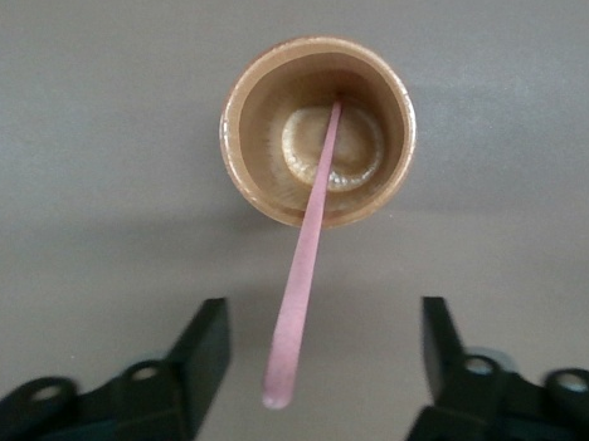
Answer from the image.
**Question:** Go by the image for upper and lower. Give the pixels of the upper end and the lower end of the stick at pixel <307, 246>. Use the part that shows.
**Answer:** <338, 102> and <272, 409>

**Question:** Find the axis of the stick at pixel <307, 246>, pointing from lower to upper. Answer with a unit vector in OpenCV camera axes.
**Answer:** [0.14, -0.50, 0.86]

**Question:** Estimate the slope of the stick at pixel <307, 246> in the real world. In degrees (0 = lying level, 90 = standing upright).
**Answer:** 67°.

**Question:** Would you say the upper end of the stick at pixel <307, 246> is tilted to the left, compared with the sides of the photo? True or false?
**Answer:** False.

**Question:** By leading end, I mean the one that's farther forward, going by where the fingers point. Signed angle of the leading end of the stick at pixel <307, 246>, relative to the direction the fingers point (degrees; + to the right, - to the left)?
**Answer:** 2

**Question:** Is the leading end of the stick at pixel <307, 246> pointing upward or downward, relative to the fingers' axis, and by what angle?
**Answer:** 14° upward.

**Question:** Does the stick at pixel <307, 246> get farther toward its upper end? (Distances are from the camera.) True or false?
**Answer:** True.

